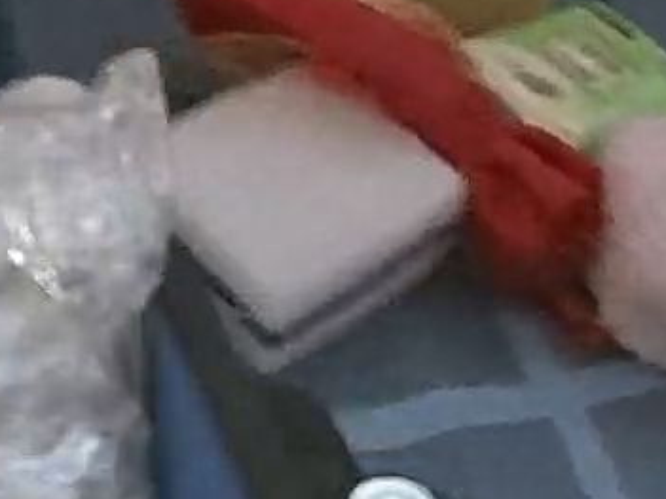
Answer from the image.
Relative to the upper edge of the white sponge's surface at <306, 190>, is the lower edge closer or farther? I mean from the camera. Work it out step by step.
Normal (right, down, forward): x=0.19, y=-0.54, z=-0.82
Result: Closer.

